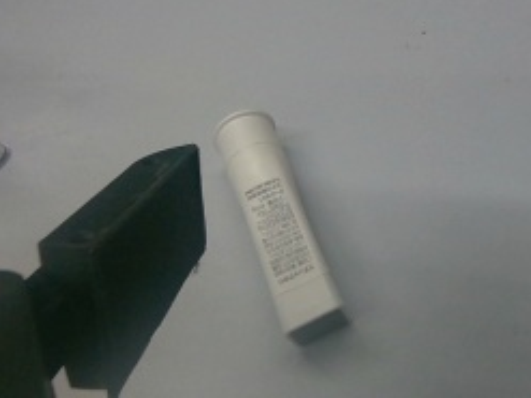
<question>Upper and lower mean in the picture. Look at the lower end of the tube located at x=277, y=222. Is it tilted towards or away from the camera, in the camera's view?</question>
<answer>Towards.</answer>
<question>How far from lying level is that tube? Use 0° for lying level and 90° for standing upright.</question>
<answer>2°.</answer>
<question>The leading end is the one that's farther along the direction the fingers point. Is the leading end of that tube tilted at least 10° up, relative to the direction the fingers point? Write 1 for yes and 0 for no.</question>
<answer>1</answer>
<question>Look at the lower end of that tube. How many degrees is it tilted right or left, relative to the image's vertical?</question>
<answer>Right by 21°.</answer>
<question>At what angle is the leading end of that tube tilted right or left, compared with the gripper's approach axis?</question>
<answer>Left by 27°.</answer>
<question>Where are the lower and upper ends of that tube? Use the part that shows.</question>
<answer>x=320, y=335 and x=235, y=113</answer>
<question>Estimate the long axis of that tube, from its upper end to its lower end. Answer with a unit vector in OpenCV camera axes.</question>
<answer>[0.30, 0.77, -0.56]</answer>
